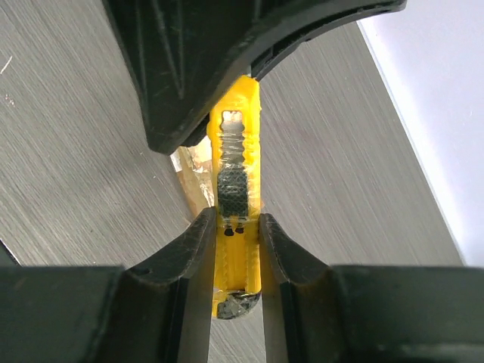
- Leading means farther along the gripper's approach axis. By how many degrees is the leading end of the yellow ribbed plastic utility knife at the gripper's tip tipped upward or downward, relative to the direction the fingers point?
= up by 44°
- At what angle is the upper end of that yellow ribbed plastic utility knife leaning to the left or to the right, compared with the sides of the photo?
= 0°
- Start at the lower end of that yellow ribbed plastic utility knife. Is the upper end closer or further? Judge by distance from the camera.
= closer
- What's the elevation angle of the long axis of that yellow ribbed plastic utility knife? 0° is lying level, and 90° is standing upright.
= 8°
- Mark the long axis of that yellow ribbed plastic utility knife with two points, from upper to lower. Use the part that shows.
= <234, 75> and <236, 318>
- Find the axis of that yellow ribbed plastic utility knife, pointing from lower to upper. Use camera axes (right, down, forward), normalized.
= [-0.01, -1.00, -0.08]
